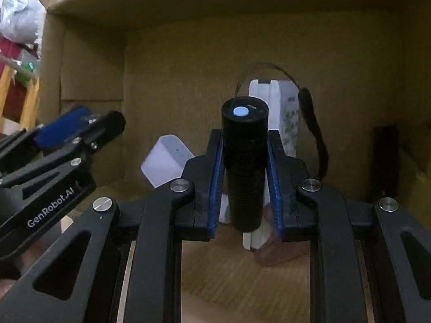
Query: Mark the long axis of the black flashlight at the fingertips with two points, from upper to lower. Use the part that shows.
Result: (244, 96) and (247, 233)
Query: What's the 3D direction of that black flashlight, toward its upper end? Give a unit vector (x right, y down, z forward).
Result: (-0.09, -0.71, -0.70)
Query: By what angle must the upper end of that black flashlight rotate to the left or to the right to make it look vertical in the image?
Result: turn it 2 degrees right
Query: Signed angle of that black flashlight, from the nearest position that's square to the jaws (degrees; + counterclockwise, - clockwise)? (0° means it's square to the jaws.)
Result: 1
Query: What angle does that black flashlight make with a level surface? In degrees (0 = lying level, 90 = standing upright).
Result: 46 degrees
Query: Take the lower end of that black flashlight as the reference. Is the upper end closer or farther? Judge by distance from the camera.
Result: closer
